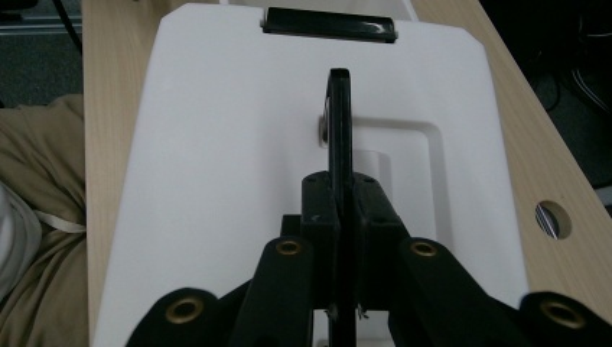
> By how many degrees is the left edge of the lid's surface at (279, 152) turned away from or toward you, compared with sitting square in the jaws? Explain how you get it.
Normal (right, down, forward): [0.10, -0.26, -0.96]
Line between the fingertips: [1.00, 0.01, 0.01]
Result: 5 degrees toward
